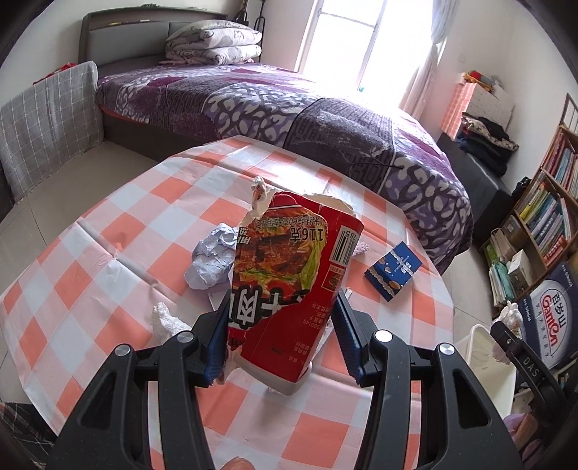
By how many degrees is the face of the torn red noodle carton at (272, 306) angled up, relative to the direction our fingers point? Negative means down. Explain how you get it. Normal (right, down, forward): [-0.04, -0.05, -1.00]
Fingers: [-0.03, -0.24, 0.97]
Result: 17
